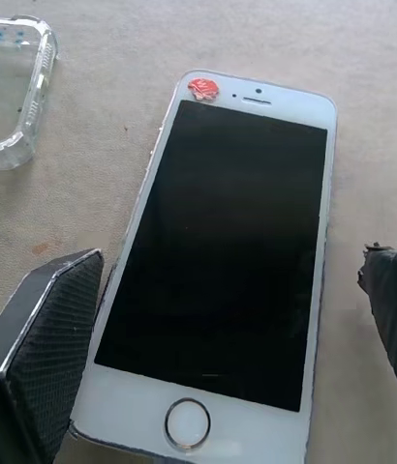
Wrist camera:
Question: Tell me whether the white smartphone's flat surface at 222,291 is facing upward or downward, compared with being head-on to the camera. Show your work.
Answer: Normal (right, down, forward): x=0.10, y=-0.46, z=-0.88
Result: Up.

